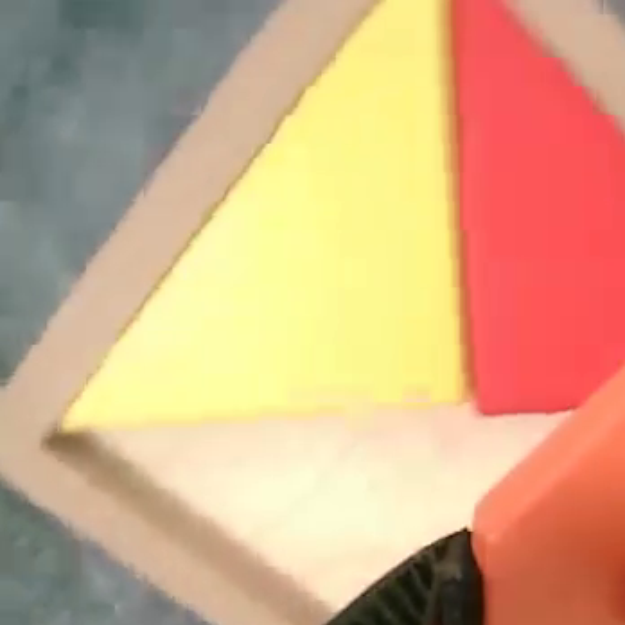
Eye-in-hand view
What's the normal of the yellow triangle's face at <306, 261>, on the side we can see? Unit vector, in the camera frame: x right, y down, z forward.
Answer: (-0.26, 0.15, -0.95)
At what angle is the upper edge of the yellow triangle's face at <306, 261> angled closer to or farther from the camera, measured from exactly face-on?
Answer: Closer to the camera by 6°.
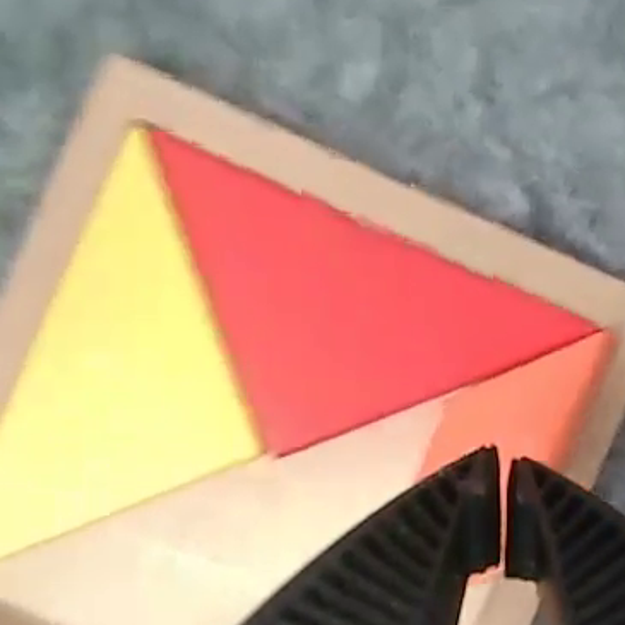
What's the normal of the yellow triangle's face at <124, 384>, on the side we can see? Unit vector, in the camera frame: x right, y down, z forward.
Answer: (-0.30, -0.01, -0.96)
